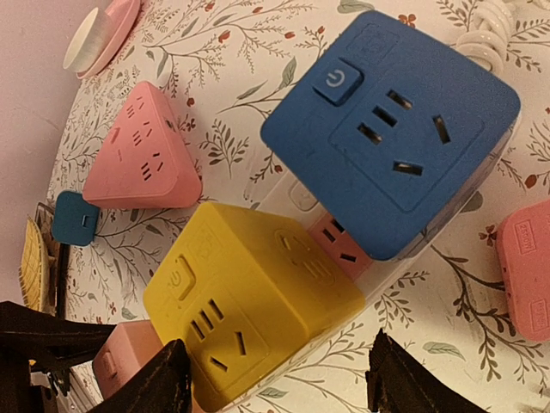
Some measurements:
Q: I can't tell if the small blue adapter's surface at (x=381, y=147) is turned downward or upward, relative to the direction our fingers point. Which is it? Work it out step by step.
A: Normal (right, down, forward): (-0.51, -0.14, -0.85)
Fingers: (0.00, -0.43, 0.90)
Result: Up.
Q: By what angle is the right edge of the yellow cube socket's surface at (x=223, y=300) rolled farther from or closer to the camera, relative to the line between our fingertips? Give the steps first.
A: Normal (right, down, forward): (-0.52, -0.15, -0.84)
Line between the fingertips: (1.00, -0.02, -0.01)
Result: 31 degrees closer.
